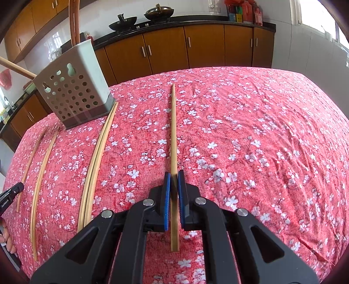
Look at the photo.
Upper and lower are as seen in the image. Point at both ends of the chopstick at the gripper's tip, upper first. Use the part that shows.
column 173, row 83 and column 174, row 251
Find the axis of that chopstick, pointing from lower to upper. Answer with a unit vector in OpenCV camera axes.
x=-0.01, y=-0.75, z=0.66
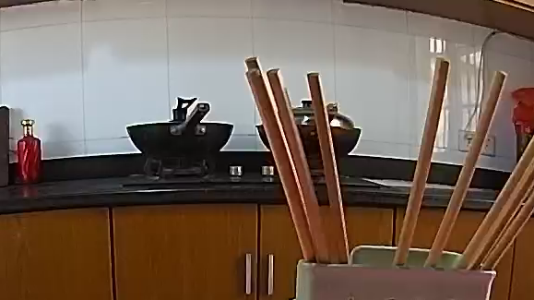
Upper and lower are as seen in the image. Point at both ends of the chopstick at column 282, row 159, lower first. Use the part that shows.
column 311, row 262 and column 249, row 57
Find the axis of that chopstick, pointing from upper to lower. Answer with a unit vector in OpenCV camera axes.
x=0.26, y=0.90, z=0.36
